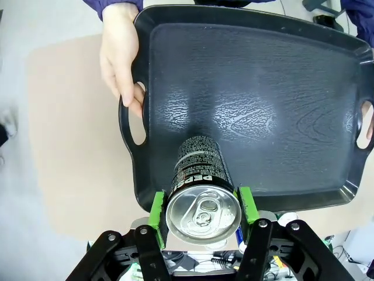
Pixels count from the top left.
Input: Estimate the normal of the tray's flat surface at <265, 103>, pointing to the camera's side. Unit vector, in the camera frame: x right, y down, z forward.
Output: [-0.03, 0.25, -0.97]
